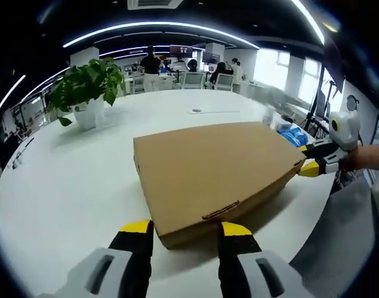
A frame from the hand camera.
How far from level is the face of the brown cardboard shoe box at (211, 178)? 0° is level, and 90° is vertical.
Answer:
1°.
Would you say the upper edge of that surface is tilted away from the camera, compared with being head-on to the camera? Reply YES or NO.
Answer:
YES
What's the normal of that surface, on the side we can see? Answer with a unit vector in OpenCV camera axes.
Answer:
[0.06, -0.80, -0.60]
